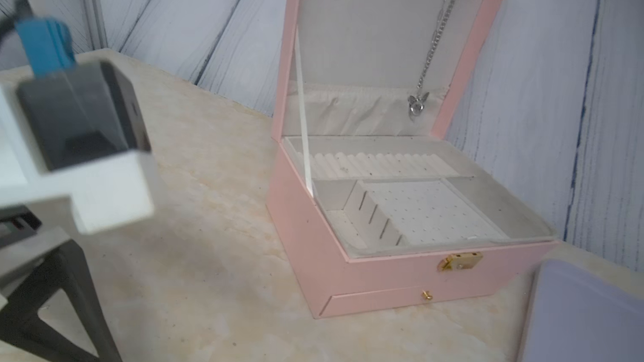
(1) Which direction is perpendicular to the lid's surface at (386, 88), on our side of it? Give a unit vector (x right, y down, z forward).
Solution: x=0.49, y=0.29, z=-0.82
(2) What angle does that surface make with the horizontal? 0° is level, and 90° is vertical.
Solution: 71°.
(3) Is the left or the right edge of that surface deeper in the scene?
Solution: Right.
